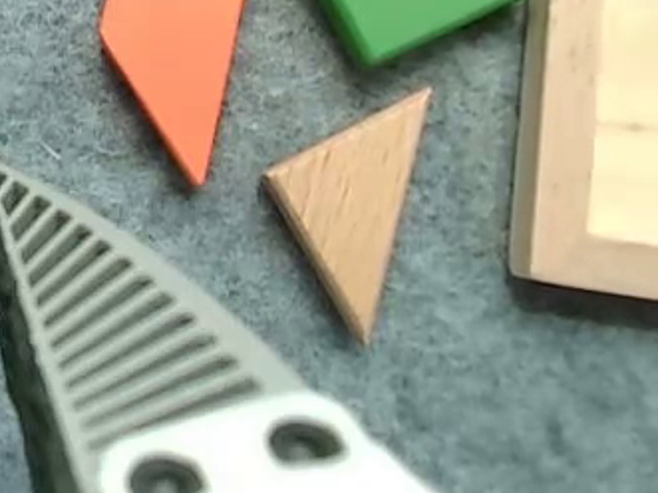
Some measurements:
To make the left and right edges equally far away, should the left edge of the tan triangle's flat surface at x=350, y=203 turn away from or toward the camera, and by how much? turn it away from the camera by 16°
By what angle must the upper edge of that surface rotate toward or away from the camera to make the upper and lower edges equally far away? turn it away from the camera by 1°
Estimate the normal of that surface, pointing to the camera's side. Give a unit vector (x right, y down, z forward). [0.26, 0.06, -0.96]
